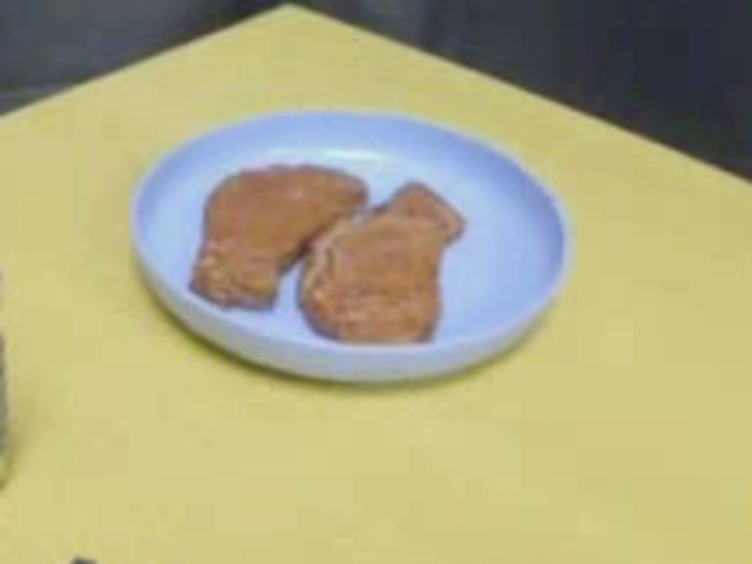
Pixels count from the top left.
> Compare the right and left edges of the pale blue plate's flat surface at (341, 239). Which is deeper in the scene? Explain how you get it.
Normal (right, down, forward): x=0.23, y=-0.78, z=-0.59
Result: Right.
